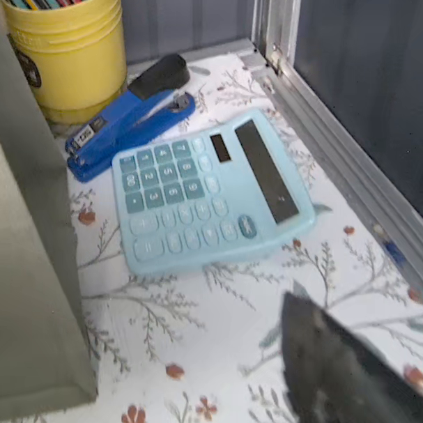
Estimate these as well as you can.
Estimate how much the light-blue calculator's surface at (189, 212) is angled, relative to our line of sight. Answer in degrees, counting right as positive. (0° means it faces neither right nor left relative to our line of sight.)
-9

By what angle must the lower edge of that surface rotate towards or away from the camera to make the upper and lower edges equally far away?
Turn it away from the camera by 34 degrees.

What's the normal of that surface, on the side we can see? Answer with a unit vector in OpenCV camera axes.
[-0.10, -0.56, -0.83]

